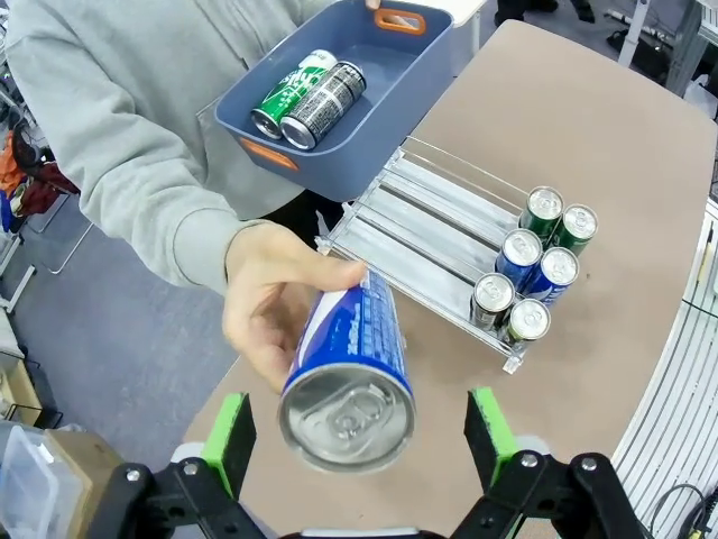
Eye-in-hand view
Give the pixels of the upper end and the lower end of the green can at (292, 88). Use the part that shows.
(329, 52) and (256, 127)
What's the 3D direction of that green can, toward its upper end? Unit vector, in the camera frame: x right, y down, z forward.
x=0.59, y=-0.79, z=0.15
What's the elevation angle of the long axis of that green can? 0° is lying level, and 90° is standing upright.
1 degree.
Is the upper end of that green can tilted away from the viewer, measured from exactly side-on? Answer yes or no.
Yes.
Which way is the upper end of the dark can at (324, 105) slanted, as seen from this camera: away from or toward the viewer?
Away from the viewer.
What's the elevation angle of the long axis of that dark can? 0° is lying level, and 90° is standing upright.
0 degrees.
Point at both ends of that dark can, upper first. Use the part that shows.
(358, 68) and (291, 143)
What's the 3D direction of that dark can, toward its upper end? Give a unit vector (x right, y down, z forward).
x=0.55, y=-0.81, z=0.20
